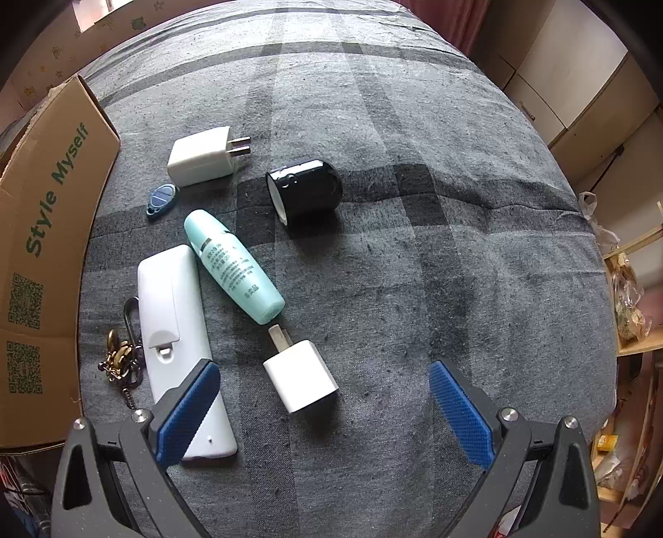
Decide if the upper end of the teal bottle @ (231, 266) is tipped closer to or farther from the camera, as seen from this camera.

farther

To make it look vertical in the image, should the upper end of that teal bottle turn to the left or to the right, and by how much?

turn it 38 deg right

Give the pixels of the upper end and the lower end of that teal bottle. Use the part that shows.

(191, 212) and (274, 318)

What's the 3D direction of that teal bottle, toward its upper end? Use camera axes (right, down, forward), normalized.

[-0.68, -0.70, 0.23]

